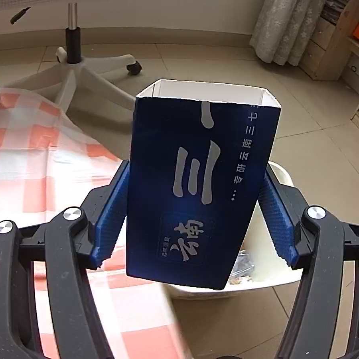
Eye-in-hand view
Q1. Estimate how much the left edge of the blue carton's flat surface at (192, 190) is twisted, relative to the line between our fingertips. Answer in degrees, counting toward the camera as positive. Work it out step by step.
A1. Normal (right, down, forward): [-0.08, 0.42, -0.90]
Line between the fingertips: [1.00, 0.01, -0.05]
Result: -2

